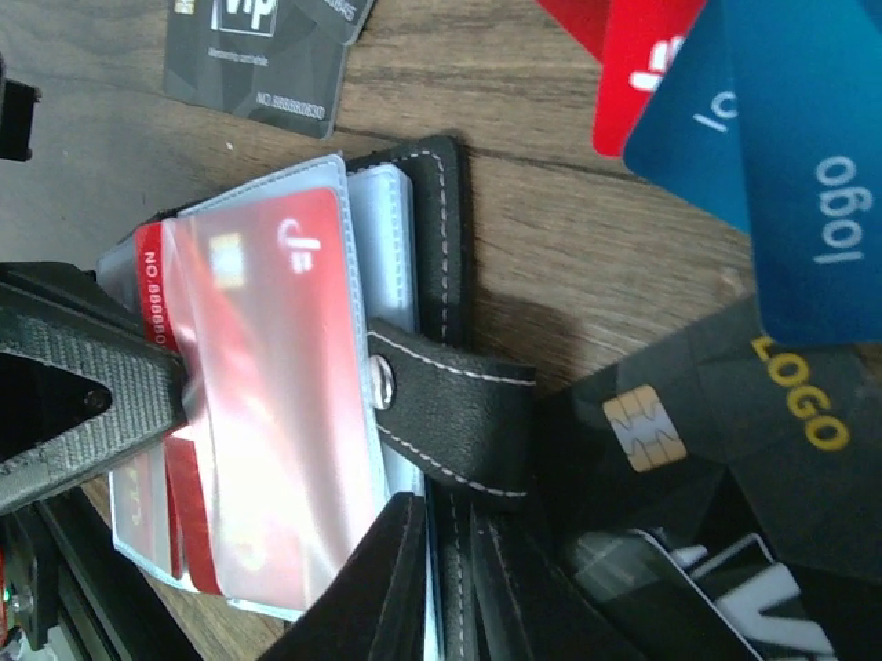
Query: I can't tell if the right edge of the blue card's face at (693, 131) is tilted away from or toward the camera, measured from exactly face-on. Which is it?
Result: Toward.
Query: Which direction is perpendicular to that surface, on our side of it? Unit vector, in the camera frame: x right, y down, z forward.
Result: [-0.65, 0.07, -0.75]
